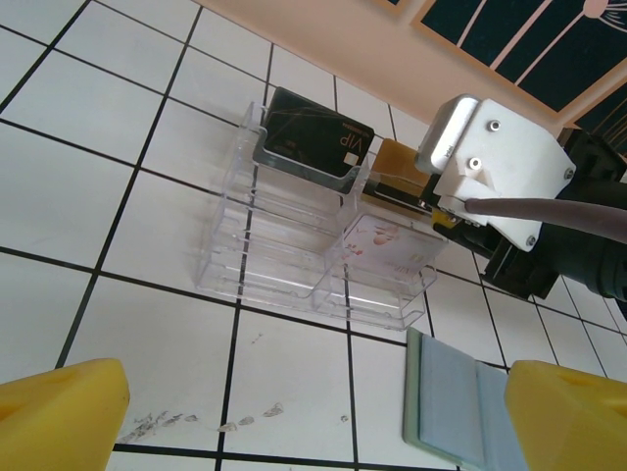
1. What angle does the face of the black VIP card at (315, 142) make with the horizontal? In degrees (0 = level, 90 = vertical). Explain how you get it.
Normal (right, down, forward): x=0.37, y=0.26, z=-0.89
Up: x=0.48, y=-0.53, z=-0.70
Result: 48 degrees
